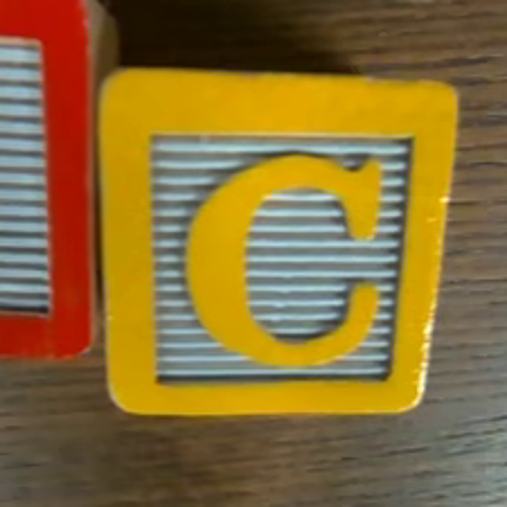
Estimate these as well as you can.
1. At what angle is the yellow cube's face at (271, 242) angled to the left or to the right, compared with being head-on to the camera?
to the right by 6 degrees
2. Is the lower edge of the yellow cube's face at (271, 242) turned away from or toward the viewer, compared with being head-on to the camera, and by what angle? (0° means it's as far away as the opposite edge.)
away from the viewer by 13 degrees
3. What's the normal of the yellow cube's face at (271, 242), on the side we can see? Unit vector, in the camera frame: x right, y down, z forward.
(0.07, 0.23, -0.97)
